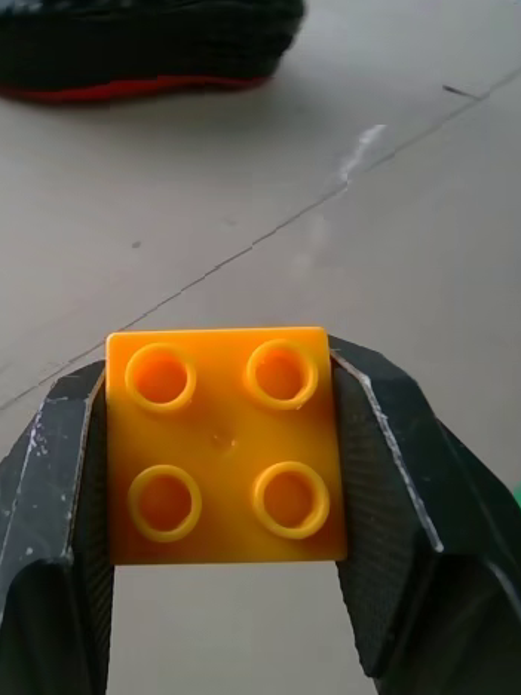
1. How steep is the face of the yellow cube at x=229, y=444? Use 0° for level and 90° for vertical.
23°.
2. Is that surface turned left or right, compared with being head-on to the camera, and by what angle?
Right by 5°.
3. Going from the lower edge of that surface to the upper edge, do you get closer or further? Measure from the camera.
Further.
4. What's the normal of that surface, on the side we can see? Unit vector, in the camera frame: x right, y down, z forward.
x=0.13, y=-0.30, z=-0.94
